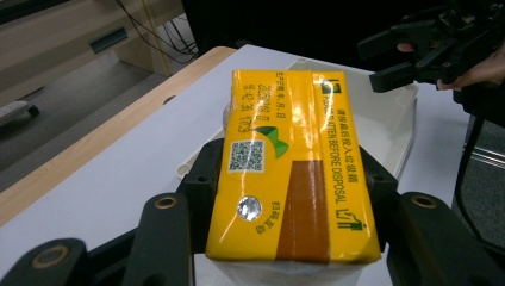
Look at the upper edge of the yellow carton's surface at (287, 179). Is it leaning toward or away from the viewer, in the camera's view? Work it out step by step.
Normal (right, down, forward): [-0.03, -0.51, -0.86]
Result: away
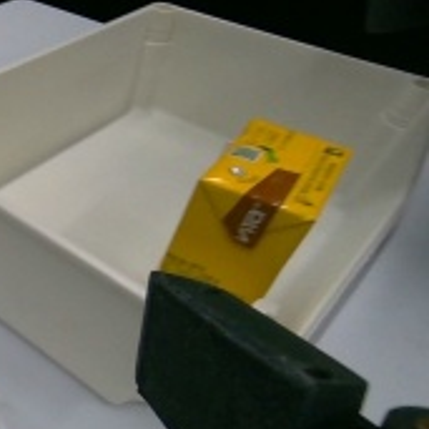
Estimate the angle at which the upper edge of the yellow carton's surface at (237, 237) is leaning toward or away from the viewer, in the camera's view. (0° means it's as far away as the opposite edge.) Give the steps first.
Normal (right, down, forward): [-0.23, 0.49, -0.84]
Result: toward by 32°
